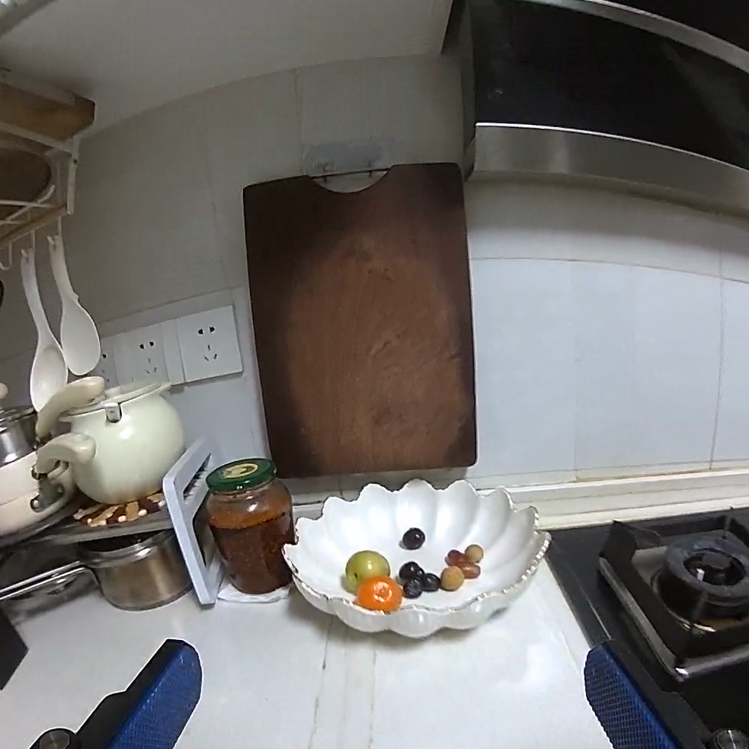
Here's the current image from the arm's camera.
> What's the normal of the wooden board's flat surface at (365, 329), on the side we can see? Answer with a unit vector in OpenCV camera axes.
x=-0.05, y=0.14, z=-0.99
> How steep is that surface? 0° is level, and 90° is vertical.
89 degrees.
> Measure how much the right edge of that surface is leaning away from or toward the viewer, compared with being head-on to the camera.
4 degrees toward.
